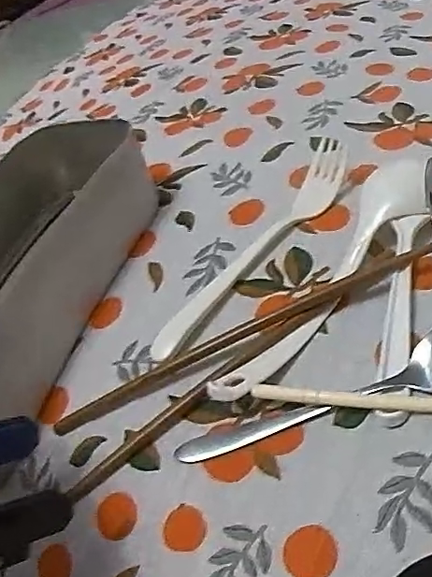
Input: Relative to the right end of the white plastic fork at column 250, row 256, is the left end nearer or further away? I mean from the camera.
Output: nearer
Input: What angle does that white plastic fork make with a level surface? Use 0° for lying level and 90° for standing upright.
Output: 0 degrees
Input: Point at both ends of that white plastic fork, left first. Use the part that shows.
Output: column 153, row 359 and column 355, row 160
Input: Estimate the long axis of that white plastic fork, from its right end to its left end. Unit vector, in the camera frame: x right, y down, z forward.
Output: [-0.69, 0.66, -0.29]
